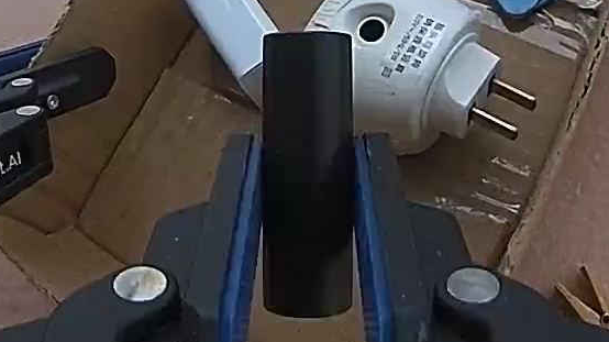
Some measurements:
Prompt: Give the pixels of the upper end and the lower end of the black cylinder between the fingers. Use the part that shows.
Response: column 303, row 32 and column 312, row 317

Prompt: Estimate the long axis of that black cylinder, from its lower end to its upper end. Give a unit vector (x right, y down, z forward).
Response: (-0.03, -0.99, -0.15)

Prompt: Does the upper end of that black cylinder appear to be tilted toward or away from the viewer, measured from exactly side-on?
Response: toward the viewer

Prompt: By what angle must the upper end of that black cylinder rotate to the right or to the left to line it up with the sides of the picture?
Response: turn it to the right by 2 degrees

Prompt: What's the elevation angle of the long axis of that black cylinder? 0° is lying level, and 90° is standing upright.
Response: 25 degrees

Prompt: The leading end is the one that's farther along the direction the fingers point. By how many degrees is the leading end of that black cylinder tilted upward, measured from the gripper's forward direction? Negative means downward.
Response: 68

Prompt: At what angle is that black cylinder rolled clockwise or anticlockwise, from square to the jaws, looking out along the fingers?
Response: anticlockwise by 2 degrees

